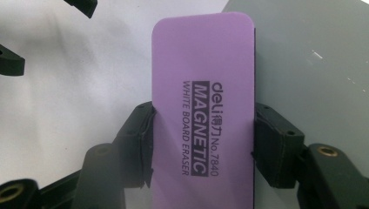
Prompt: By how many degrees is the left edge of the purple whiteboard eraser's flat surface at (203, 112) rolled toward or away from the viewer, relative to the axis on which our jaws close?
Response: 13° away

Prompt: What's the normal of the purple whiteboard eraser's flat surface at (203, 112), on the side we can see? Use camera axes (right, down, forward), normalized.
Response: [-0.21, -0.03, -0.98]

